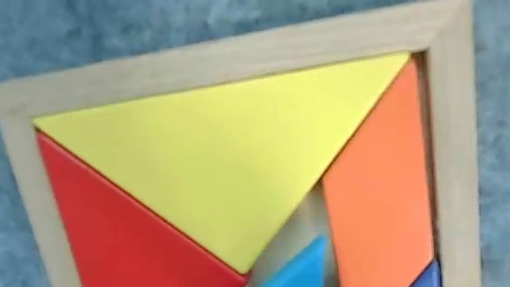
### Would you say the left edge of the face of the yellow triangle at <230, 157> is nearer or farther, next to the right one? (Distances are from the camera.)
farther

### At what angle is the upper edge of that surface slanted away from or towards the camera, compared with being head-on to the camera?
7° towards the camera

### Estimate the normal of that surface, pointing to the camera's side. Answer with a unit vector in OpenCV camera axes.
[-0.20, 0.08, -0.98]

